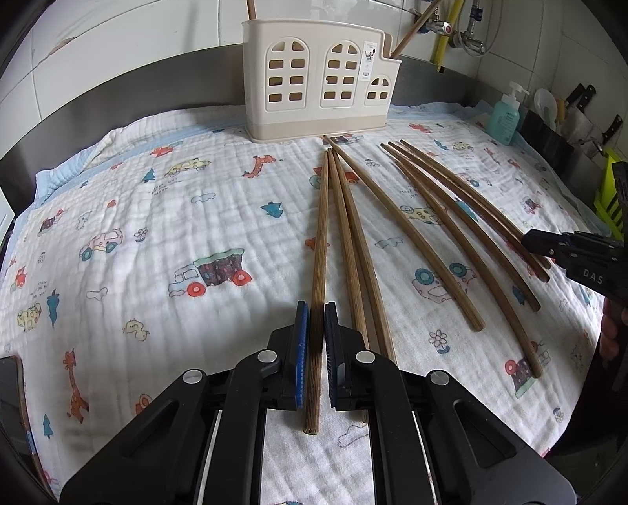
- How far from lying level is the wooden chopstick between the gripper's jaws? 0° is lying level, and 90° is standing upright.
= 1 degree.
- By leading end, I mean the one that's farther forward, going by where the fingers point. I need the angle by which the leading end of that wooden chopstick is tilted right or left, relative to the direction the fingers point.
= Right by 4 degrees.
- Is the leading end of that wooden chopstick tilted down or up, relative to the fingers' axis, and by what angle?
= Up by 36 degrees.
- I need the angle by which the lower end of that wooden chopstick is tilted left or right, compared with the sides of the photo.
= Left by 3 degrees.
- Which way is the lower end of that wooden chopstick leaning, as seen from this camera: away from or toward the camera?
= Toward the camera.
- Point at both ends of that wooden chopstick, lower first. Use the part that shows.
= <310, 434> and <325, 152>
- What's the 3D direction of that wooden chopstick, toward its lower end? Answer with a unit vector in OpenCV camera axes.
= (-0.06, 0.79, -0.61)
